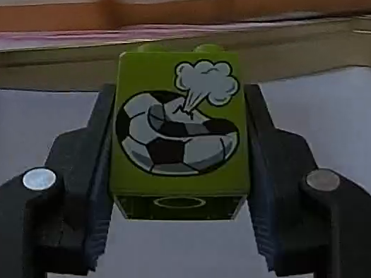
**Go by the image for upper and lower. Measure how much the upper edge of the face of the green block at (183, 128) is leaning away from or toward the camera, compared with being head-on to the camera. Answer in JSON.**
{"direction": "away", "degrees": 22}

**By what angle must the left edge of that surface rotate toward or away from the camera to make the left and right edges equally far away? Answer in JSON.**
{"turn": "away", "degrees": 1}

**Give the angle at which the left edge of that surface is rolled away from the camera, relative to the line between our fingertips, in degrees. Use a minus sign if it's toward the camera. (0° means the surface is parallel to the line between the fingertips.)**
0

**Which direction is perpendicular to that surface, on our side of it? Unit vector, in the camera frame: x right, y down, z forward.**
[0.02, -0.35, -0.94]

